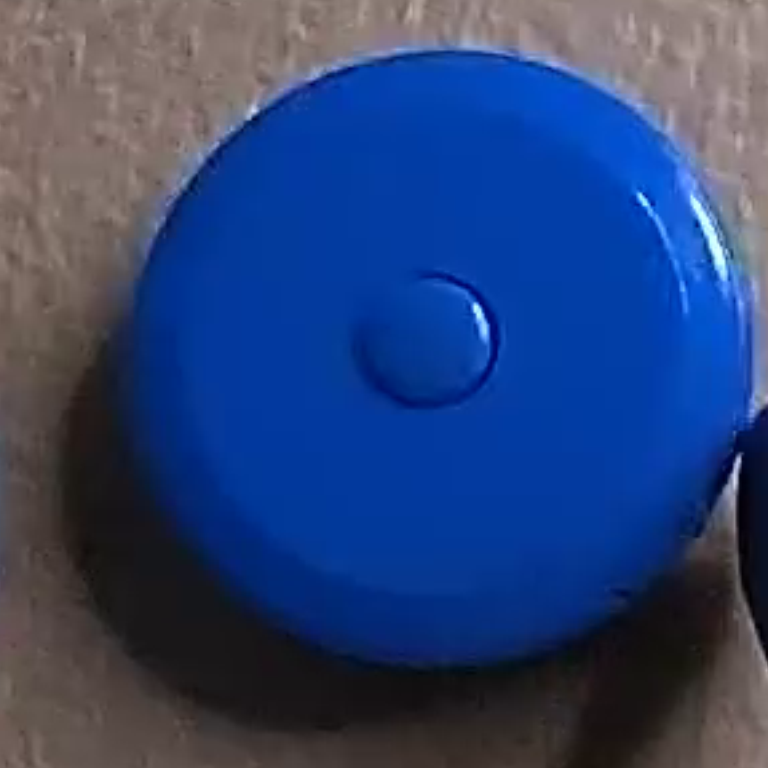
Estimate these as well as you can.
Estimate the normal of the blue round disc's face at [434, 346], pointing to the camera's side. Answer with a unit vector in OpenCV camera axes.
[-0.15, -0.07, -0.99]
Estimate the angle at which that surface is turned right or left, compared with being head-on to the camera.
7° left
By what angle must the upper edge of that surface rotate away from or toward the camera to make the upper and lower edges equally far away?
Turn it 5° toward the camera
